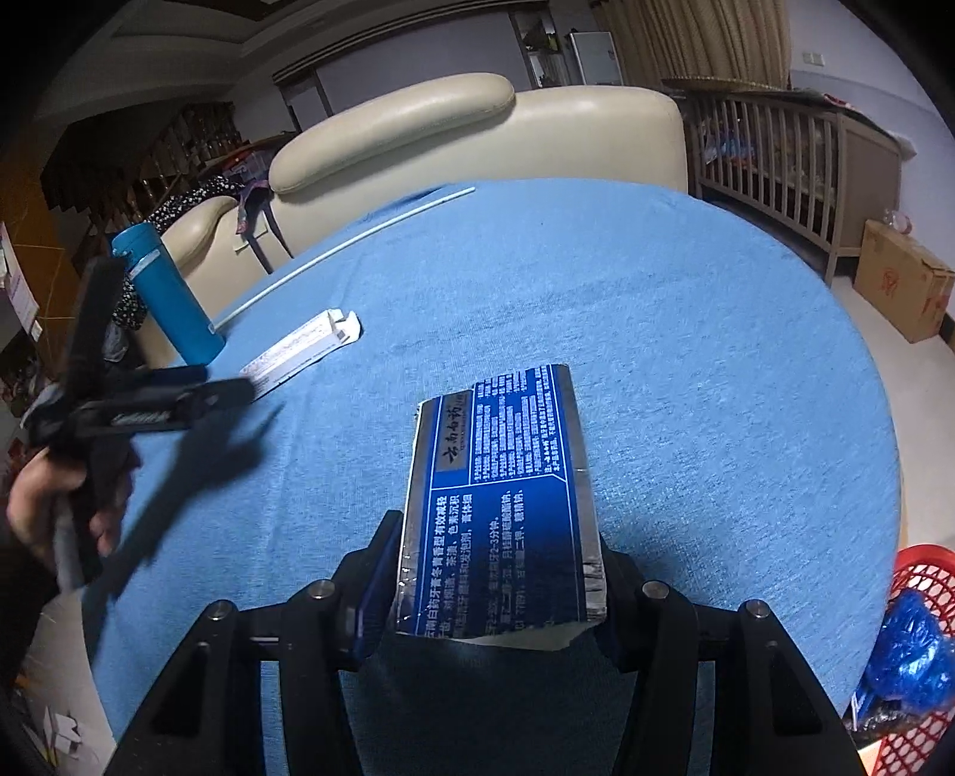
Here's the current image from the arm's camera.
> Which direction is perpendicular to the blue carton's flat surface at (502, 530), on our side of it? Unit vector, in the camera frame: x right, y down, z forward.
(-0.23, -0.76, -0.60)
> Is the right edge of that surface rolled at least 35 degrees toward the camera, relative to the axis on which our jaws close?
no
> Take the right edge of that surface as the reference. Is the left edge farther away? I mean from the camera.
yes
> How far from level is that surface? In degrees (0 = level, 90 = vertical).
4 degrees
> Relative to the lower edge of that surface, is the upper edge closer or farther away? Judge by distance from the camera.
farther away
